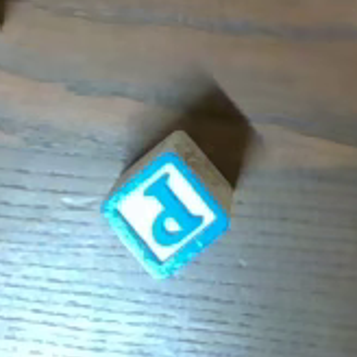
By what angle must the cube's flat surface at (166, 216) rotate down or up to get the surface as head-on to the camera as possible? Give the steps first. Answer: Normal (right, down, forward): x=-0.12, y=0.27, z=-0.95
Result: turn it up by 19°
